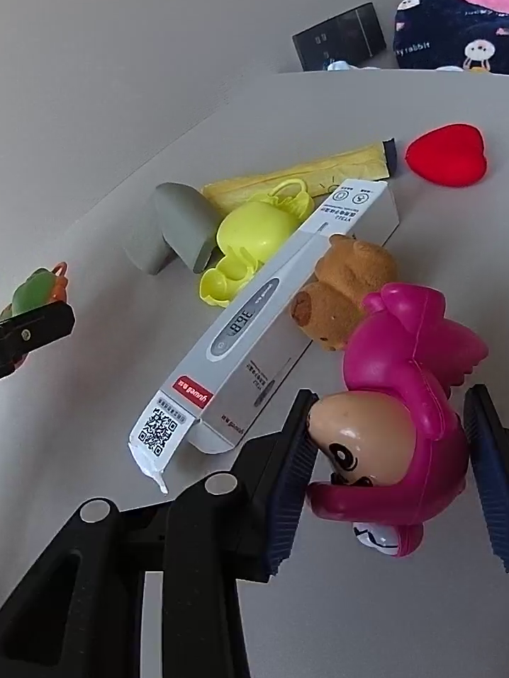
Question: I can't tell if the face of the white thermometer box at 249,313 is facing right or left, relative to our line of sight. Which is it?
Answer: Left

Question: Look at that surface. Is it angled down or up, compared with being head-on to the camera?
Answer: Up

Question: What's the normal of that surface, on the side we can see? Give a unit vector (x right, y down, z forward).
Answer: [-0.43, -0.58, -0.69]

